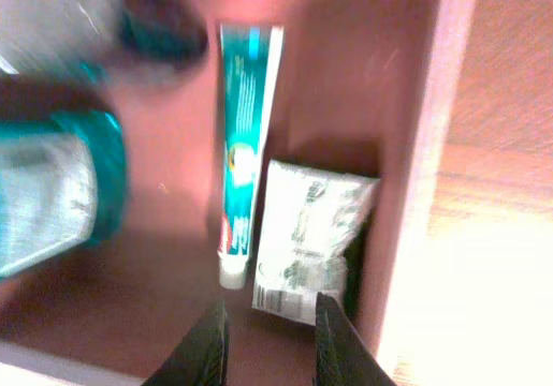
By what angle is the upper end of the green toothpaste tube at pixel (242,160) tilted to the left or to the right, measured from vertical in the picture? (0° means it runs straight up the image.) Right by 5°.
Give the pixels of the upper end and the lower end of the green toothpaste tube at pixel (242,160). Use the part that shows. (254,24) and (232,289)
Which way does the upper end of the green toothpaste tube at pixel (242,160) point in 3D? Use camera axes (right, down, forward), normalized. x=0.09, y=-0.99, z=-0.12
